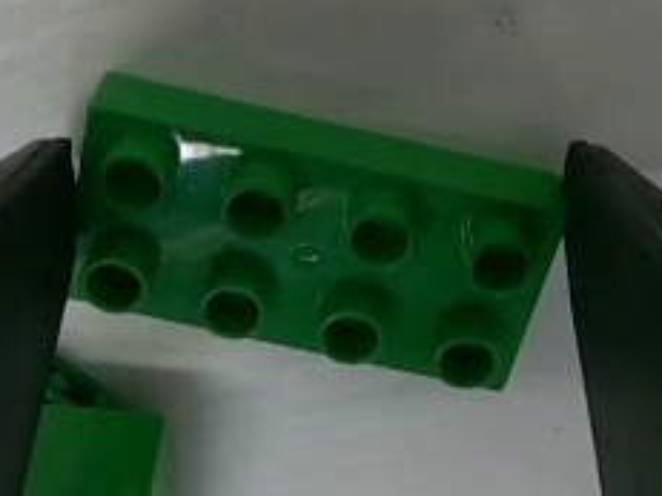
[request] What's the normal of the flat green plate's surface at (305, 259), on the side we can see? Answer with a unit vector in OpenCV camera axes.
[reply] x=-0.05, y=0.52, z=-0.85
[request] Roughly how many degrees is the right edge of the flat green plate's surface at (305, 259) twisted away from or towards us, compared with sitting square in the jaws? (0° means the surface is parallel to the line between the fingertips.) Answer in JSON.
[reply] {"direction": "towards", "degrees": 1}
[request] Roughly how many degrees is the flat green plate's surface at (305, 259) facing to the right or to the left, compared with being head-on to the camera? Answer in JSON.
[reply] {"direction": "left", "degrees": 5}
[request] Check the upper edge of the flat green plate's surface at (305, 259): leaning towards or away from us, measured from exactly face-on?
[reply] Towards
